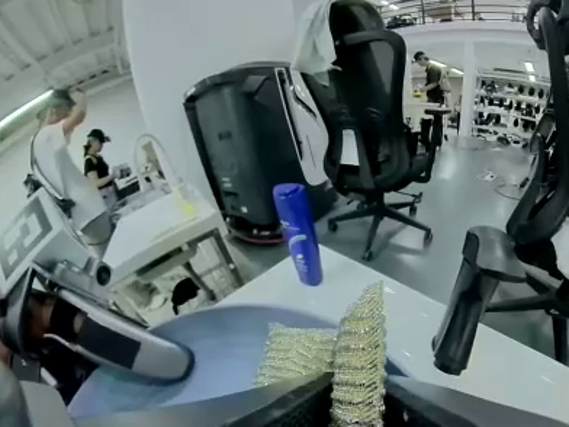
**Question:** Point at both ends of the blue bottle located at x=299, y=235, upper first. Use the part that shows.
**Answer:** x=285, y=183 and x=314, y=285

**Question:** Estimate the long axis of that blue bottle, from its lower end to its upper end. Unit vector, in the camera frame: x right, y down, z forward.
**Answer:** [-0.26, -0.89, -0.38]

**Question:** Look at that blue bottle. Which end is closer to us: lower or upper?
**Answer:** Upper.

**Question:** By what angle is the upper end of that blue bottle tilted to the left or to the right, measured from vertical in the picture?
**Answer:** 16 degrees left.

